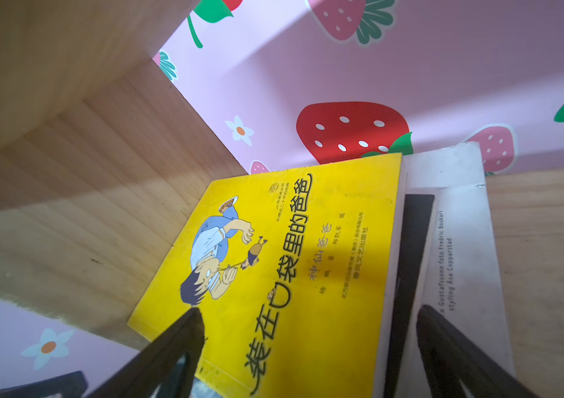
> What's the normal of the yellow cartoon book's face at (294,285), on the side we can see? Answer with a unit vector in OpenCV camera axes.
(-0.55, -0.56, -0.62)
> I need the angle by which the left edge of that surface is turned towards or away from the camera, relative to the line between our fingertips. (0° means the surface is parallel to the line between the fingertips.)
28° away from the camera
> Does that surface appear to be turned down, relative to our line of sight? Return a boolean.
false
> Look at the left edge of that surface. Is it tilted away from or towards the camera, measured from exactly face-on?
away from the camera
